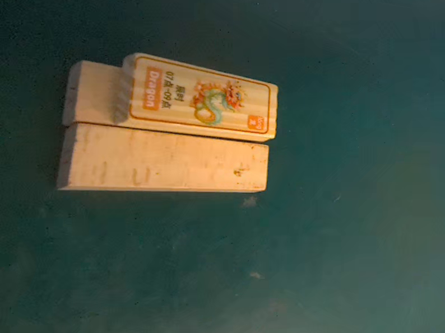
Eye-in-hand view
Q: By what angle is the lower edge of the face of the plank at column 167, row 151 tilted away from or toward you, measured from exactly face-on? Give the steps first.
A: Normal (right, down, forward): (0.37, -0.06, -0.93)
Result: 5° toward me
